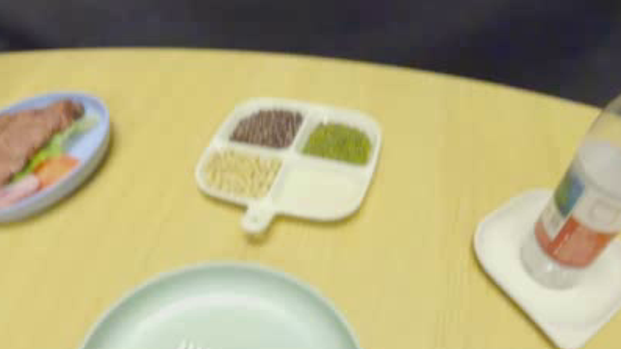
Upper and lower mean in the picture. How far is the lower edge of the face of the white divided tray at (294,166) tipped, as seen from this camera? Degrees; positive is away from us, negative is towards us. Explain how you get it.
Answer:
Normal (right, down, forward): x=0.05, y=-0.72, z=-0.69
Result: -47
